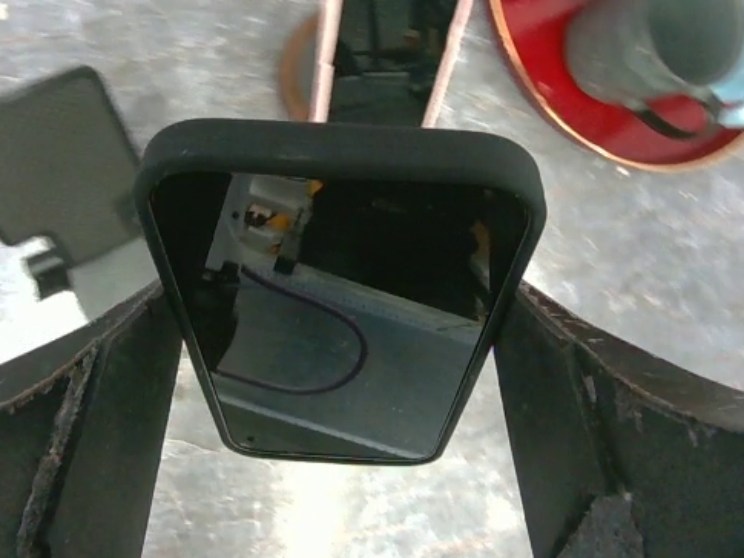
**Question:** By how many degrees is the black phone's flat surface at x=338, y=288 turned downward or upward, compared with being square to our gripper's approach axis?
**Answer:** 3° upward

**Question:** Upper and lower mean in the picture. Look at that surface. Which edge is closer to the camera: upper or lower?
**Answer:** The upper edge

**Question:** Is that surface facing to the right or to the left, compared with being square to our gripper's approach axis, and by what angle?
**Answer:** 3° to the left

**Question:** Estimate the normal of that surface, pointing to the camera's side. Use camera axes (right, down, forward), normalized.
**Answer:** [-0.03, 0.81, -0.59]

